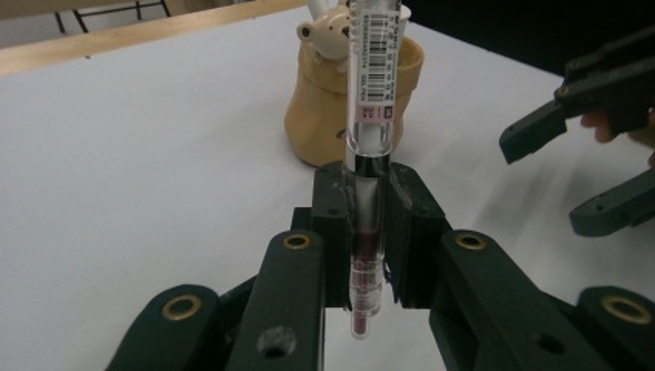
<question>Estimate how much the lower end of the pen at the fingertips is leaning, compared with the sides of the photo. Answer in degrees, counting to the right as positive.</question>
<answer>-2</answer>
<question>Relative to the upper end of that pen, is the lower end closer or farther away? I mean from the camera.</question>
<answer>Farther away.</answer>
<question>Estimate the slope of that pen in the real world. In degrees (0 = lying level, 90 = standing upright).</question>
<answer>65°.</answer>
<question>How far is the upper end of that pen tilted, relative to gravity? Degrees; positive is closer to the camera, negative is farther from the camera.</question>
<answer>-21</answer>
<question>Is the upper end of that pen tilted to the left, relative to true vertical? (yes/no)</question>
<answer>Yes.</answer>
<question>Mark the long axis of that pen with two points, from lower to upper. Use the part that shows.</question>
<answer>(364, 338) and (375, 0)</answer>
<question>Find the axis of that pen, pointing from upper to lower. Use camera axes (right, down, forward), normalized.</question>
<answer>[0.01, 0.94, 0.35]</answer>
